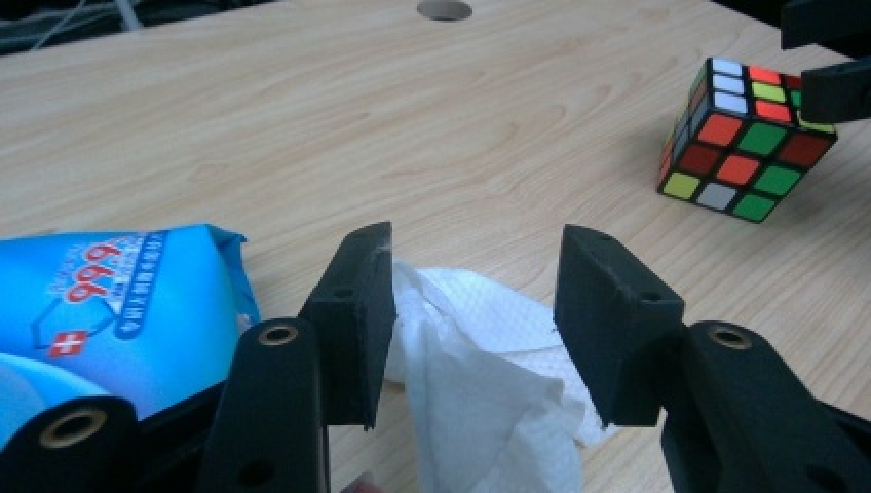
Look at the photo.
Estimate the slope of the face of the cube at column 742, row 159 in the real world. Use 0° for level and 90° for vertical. 90 deg
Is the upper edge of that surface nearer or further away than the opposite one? Nearer
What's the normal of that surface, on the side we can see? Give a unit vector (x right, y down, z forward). (-0.36, 0.70, -0.61)
